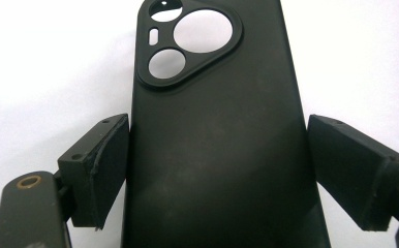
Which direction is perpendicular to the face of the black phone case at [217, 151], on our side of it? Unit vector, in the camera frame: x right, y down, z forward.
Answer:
[-0.03, -0.35, -0.94]
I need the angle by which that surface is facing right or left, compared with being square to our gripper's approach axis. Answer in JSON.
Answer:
{"direction": "left", "degrees": 4}
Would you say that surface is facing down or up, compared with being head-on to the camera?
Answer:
up
